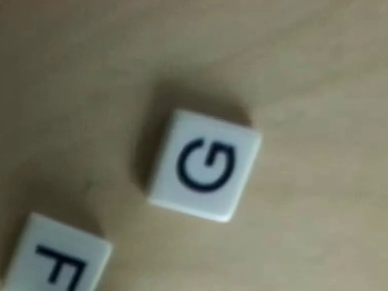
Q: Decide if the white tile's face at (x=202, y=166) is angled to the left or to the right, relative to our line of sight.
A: right
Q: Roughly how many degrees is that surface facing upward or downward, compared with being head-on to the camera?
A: 10 degrees down
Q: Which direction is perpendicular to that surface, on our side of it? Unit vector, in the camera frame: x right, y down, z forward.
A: [0.27, 0.14, -0.95]
